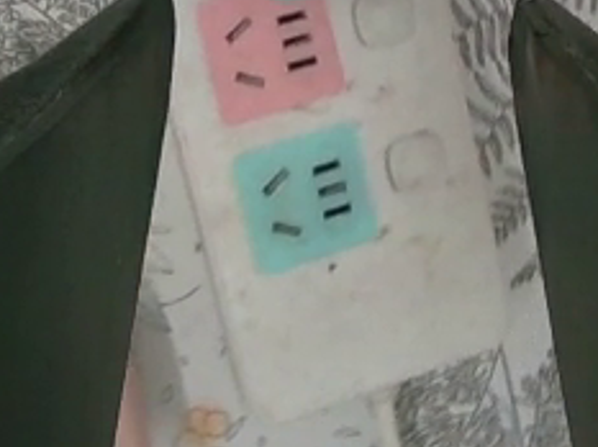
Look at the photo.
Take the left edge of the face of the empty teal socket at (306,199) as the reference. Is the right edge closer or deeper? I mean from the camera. deeper
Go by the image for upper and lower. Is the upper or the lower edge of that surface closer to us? upper
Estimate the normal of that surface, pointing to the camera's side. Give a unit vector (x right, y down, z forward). x=0.20, y=0.36, z=-0.91
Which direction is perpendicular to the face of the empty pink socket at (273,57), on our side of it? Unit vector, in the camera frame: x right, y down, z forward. x=0.19, y=0.36, z=-0.91
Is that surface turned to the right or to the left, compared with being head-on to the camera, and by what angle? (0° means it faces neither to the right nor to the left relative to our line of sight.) right by 10 degrees
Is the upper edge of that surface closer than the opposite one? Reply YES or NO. YES
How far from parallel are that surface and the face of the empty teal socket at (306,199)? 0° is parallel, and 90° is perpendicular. 0 degrees
